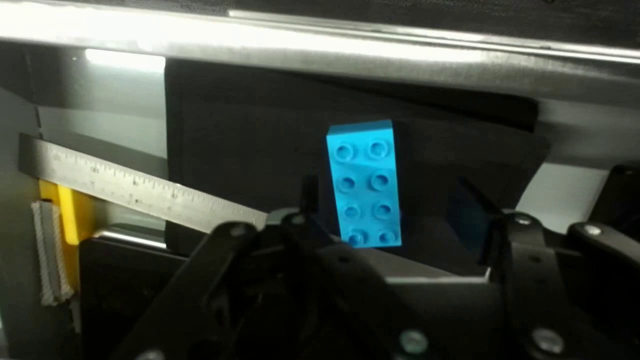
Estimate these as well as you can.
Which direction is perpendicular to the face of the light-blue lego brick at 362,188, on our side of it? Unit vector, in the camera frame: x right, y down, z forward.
(-0.12, 0.34, -0.93)
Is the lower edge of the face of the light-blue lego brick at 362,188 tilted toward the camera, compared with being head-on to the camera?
no
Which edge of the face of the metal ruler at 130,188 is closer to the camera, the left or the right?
right
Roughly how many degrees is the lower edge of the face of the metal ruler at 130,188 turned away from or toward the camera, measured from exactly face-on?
away by 14 degrees
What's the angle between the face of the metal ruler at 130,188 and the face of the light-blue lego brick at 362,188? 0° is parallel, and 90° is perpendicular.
9 degrees
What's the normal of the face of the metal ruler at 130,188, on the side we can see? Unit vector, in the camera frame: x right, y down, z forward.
(-0.11, 0.19, -0.97)
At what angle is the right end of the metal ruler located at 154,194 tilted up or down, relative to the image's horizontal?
down by 16 degrees
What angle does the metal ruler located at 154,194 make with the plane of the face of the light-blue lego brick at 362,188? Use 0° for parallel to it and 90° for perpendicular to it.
2 degrees
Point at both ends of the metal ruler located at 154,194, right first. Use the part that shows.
265,226 and 11,153
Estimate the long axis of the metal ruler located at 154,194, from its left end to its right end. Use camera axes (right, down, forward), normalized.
(0.96, 0.27, -0.05)
